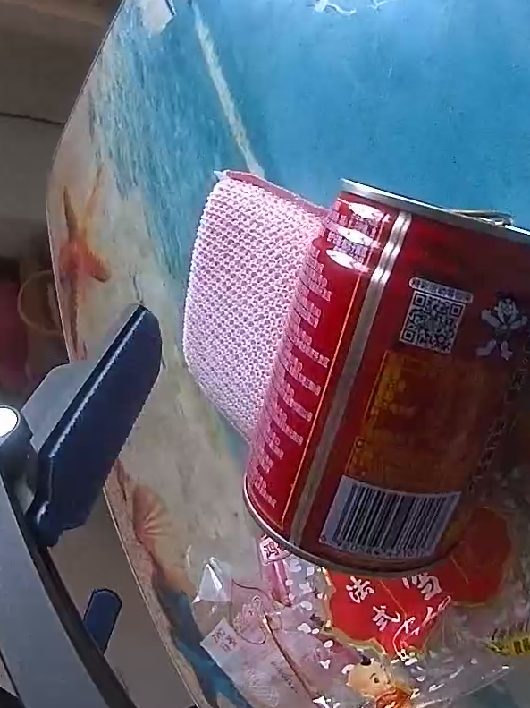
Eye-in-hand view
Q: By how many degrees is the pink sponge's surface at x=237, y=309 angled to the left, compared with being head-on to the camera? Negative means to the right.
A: 55
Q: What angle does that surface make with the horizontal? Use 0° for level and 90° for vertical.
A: 1°
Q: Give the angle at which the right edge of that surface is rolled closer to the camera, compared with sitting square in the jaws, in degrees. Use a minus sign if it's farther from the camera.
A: 43
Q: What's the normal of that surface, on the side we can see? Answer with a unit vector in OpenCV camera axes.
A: x=-0.79, y=0.11, z=-0.60
